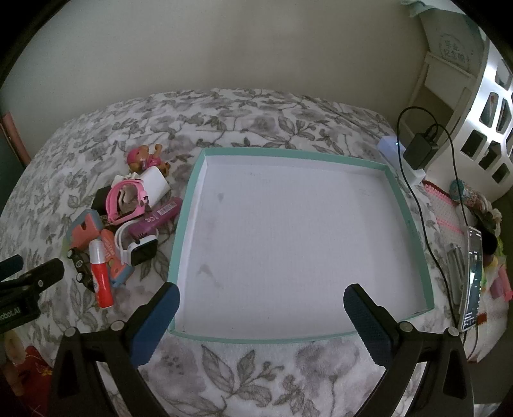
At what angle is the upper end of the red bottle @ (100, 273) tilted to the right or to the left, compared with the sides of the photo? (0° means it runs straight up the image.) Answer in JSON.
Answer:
{"direction": "left", "degrees": 9}
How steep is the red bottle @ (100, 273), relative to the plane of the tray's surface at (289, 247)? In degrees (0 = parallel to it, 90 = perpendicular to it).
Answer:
29 degrees
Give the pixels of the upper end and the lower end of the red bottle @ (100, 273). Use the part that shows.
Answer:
(96, 239) and (107, 307)
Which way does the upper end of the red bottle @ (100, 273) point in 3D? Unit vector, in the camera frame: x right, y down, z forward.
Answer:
x=-0.06, y=-0.99, z=0.09
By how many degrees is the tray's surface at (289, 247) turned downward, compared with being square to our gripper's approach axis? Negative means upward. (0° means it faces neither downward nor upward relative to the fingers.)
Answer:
-44
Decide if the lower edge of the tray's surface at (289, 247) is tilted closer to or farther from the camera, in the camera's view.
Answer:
Closer
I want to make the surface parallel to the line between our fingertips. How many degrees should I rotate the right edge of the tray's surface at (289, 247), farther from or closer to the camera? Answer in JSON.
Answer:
{"turn": "closer", "degrees": 2}
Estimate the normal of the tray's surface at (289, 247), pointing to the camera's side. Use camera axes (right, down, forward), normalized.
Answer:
x=0.03, y=-0.57, z=-0.82
